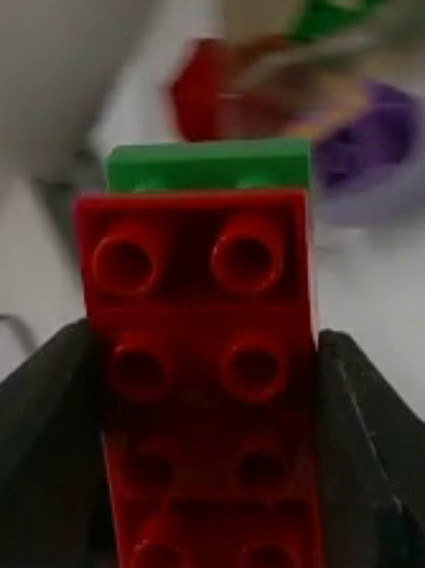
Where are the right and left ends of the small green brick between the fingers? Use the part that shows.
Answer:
x=310, y=160 and x=107, y=174
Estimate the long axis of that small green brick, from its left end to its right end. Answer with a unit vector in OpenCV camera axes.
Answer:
(0.99, -0.06, -0.09)
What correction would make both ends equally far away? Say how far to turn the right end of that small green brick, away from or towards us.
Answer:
Turn it away from us by 5°.
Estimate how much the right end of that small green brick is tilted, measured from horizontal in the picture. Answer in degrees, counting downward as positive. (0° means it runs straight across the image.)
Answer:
-4
